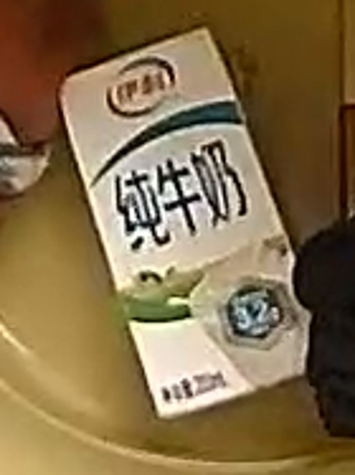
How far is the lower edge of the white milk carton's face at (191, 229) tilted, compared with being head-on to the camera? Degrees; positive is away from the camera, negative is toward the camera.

-3

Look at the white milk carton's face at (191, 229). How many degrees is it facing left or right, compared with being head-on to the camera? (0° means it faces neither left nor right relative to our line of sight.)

left by 9°

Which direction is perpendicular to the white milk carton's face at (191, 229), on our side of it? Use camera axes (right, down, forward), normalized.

x=-0.17, y=-0.05, z=-0.98

